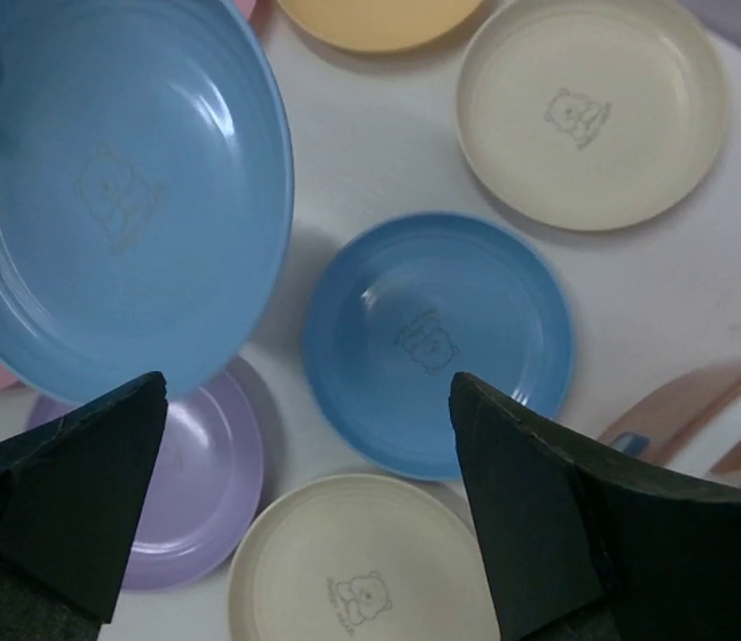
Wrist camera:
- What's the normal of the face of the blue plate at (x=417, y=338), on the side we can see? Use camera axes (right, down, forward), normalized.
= [-0.03, -0.07, -1.00]
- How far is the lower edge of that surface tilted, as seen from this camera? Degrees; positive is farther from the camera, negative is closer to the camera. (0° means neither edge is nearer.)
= -2
